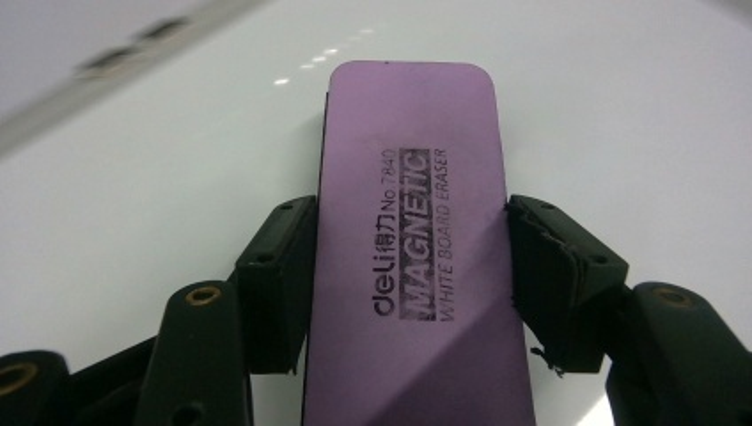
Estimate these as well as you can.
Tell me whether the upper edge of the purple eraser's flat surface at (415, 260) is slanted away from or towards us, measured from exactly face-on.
away

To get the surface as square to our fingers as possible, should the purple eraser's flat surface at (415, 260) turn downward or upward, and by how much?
turn it 39° down

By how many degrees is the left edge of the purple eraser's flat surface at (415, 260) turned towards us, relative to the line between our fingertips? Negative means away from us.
1

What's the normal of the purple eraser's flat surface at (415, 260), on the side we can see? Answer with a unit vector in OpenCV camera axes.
[0.02, -0.37, -0.93]

